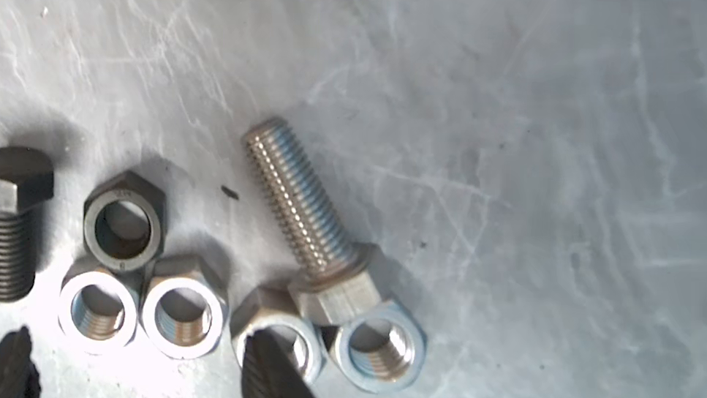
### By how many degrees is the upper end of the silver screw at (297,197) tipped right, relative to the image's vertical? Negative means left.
-25

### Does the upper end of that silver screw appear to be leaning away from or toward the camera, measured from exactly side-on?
toward

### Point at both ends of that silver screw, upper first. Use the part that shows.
(262,123) and (335,279)

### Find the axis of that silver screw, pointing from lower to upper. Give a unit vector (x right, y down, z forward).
(-0.39, -0.88, -0.27)

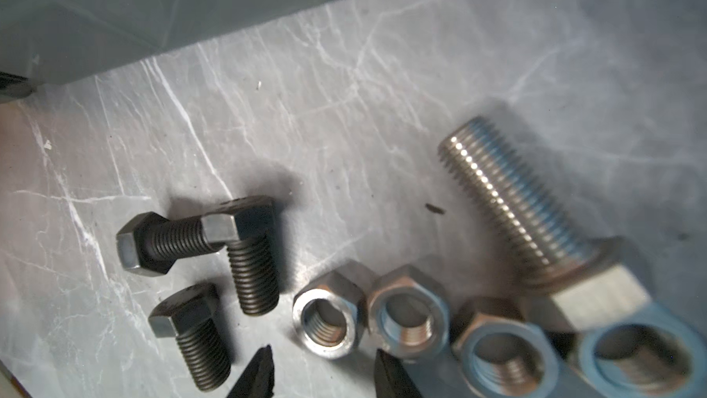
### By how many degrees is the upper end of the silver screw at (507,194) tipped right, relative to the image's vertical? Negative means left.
-39

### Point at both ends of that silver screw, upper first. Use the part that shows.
(455,130) and (570,271)

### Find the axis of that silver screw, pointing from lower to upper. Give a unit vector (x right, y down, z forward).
(-0.55, -0.81, 0.22)

